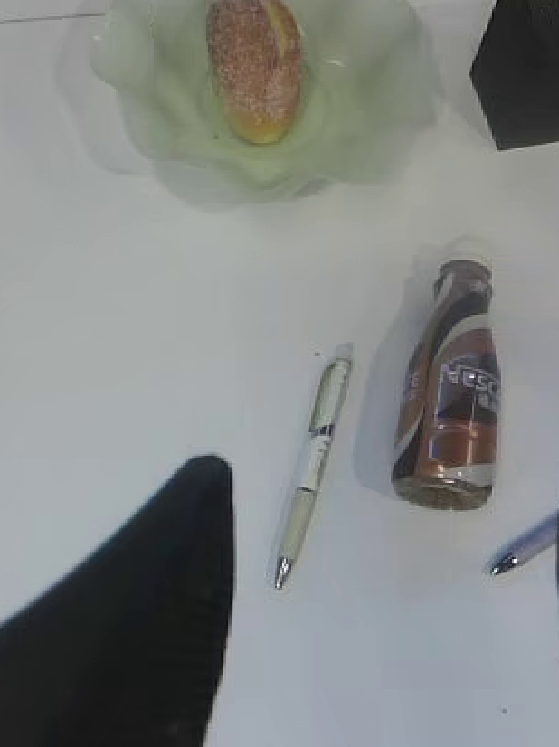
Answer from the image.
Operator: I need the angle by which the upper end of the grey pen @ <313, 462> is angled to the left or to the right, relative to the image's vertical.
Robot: 14° right
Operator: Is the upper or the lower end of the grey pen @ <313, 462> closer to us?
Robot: lower
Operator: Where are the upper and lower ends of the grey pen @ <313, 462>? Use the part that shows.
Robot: <343, 342> and <280, 590>
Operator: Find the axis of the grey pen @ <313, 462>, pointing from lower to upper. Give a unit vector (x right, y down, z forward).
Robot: x=0.25, y=-0.90, z=0.34
